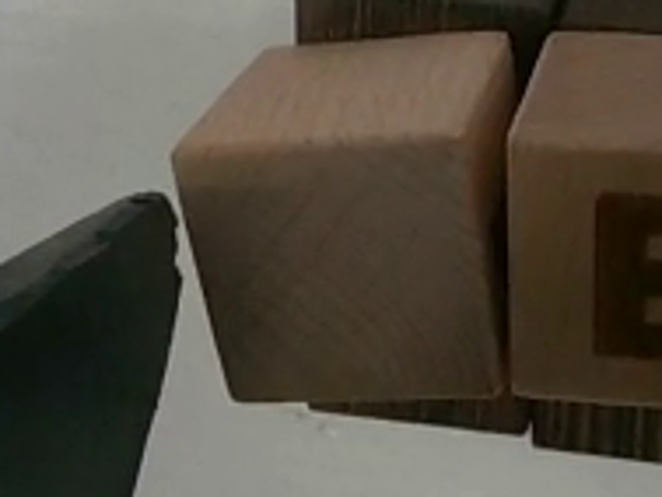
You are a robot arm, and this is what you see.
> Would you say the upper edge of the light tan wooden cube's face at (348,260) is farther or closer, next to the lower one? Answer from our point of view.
Closer
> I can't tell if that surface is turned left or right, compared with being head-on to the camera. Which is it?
Left
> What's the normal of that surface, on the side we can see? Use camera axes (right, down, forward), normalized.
(-0.25, 0.44, -0.86)
